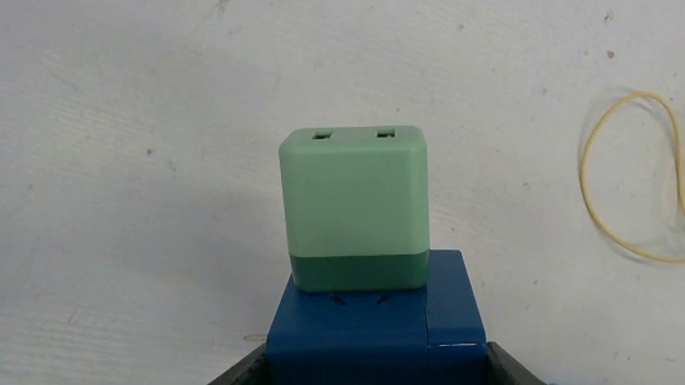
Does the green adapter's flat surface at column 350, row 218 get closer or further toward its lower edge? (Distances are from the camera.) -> further
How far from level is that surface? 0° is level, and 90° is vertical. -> 26 degrees
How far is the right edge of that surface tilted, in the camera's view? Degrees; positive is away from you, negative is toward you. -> -2
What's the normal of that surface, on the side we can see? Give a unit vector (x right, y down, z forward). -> [-0.06, 0.25, -0.97]
